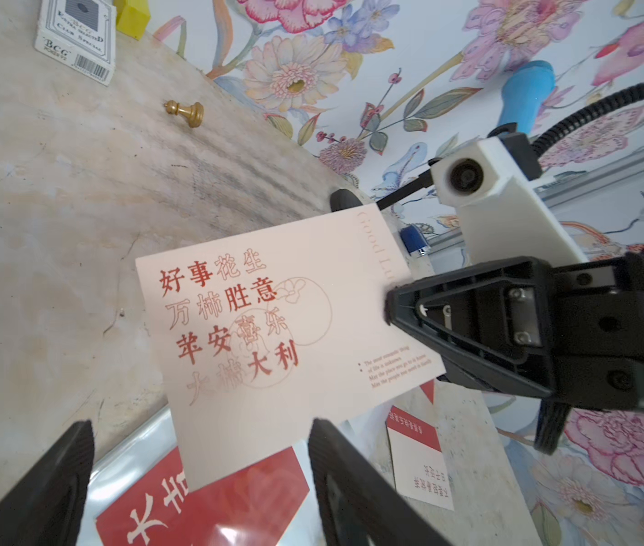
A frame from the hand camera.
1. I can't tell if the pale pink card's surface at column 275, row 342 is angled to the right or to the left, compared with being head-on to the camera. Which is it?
Right
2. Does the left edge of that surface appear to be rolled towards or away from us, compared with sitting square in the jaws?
Towards
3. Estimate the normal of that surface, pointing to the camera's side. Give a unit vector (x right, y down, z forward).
x=0.50, y=-0.29, z=-0.82
